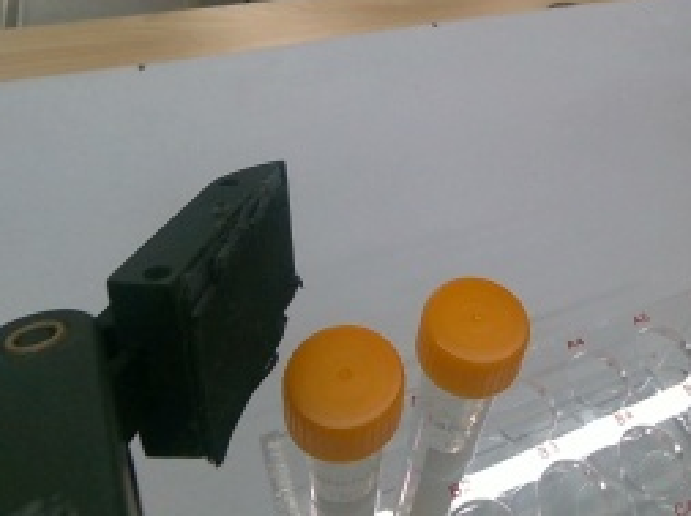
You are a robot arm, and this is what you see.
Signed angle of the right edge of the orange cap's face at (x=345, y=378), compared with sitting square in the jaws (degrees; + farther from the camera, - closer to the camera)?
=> 4
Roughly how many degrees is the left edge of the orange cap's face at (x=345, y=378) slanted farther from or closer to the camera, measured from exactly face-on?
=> 4° farther.
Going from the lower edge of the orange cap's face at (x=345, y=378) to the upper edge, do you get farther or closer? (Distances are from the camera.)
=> Farther.
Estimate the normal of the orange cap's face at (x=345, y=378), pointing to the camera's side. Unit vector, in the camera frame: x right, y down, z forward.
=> x=-0.06, y=-0.63, z=-0.78
